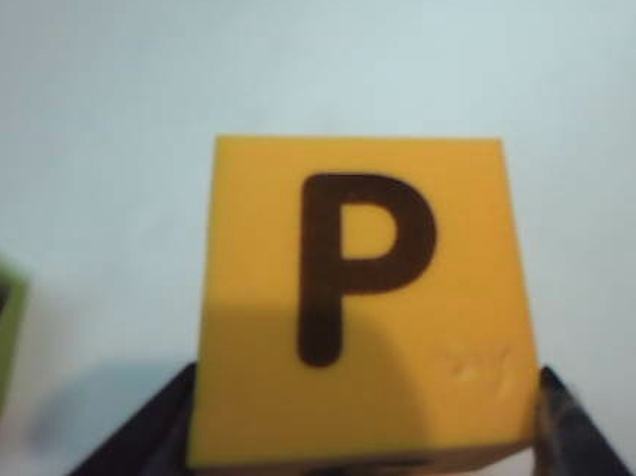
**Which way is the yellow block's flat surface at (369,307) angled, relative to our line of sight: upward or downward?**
up

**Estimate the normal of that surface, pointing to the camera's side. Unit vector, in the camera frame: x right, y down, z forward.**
x=0.02, y=-0.27, z=-0.96

